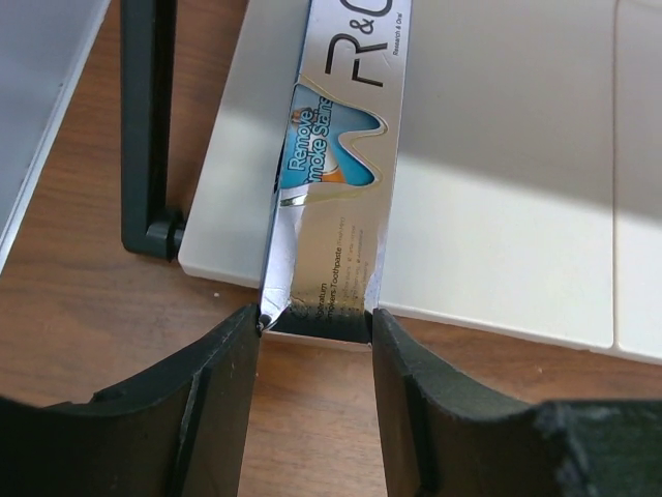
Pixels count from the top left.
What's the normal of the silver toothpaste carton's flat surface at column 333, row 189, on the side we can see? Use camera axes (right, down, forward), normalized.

x=0.12, y=-0.24, z=-0.96

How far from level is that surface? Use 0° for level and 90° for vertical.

3 degrees.

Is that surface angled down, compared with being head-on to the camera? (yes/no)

No.

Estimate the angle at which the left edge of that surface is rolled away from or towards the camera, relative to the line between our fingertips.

7 degrees towards.

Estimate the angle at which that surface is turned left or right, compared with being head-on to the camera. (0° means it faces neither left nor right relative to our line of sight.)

8 degrees right.

